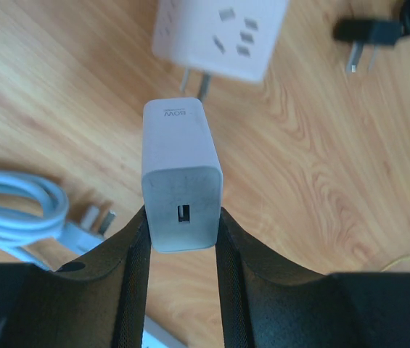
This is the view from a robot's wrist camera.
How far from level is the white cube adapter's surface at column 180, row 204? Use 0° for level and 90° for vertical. 16 degrees
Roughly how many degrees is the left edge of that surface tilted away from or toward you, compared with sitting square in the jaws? 4 degrees toward
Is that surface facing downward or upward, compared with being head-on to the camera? down
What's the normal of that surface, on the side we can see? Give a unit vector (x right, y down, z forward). (0.12, 0.41, -0.91)
